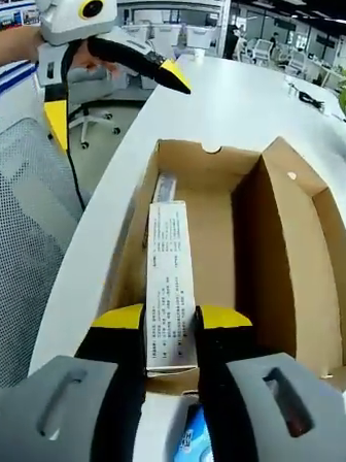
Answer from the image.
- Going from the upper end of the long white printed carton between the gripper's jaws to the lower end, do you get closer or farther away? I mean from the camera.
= Closer
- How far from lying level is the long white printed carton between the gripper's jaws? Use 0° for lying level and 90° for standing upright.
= 3 degrees
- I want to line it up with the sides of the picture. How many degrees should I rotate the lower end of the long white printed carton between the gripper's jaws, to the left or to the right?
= Turn it 2 degrees left
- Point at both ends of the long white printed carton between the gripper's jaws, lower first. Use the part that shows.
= column 173, row 375 and column 166, row 201
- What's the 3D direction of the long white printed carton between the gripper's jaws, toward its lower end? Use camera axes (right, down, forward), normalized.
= [0.05, 0.79, -0.61]
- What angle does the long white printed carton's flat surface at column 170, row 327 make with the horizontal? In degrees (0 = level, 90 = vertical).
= 6 degrees
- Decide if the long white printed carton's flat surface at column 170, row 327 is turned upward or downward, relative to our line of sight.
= Up
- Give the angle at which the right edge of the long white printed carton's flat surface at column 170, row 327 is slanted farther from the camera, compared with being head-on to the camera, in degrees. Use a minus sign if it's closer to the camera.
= 5
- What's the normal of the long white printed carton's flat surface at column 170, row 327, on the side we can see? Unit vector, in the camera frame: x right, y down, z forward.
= [0.09, -0.64, -0.76]
